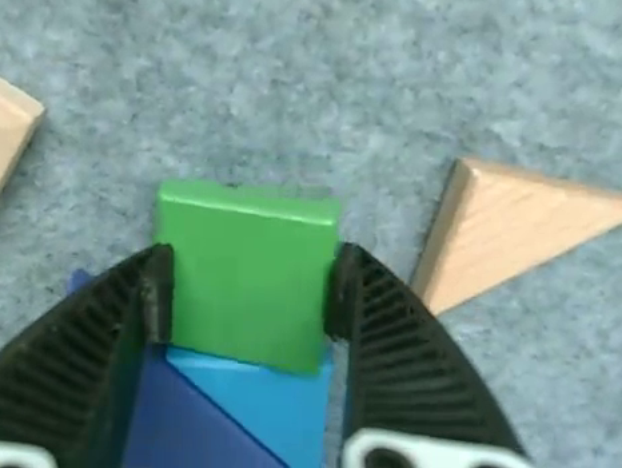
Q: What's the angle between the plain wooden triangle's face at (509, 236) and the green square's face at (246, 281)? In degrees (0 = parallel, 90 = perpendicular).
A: 14 degrees
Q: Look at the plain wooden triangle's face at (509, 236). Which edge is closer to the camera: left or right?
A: The left edge
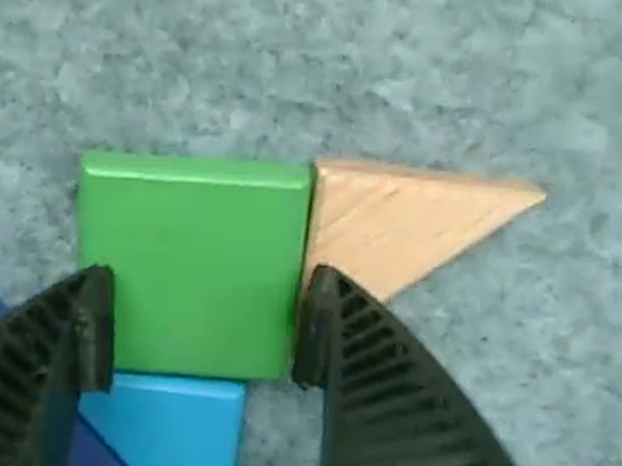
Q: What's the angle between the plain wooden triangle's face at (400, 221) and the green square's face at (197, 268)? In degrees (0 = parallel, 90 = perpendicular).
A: 4 degrees
